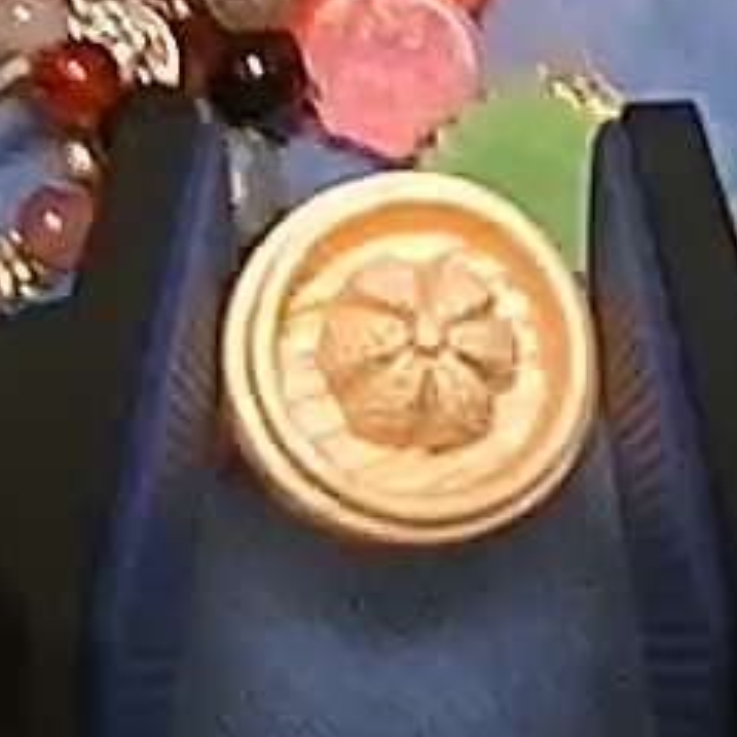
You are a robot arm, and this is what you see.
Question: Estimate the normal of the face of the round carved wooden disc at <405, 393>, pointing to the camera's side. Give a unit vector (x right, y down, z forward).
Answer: [0.01, -0.15, -0.99]

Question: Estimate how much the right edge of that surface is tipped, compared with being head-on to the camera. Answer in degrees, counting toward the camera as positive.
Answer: -2

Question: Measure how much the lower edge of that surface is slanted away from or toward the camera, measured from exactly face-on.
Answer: Toward the camera by 8 degrees

